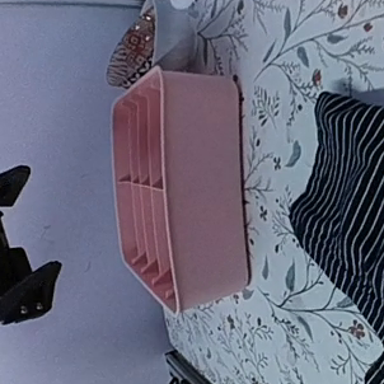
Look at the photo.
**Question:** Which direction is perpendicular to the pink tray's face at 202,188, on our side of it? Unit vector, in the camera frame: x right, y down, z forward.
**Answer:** (0.43, 0.06, -0.90)

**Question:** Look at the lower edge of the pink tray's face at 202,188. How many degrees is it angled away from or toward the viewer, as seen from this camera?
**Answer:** 4 degrees away from the viewer

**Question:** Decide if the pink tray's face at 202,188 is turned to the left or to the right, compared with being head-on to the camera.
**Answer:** To the right

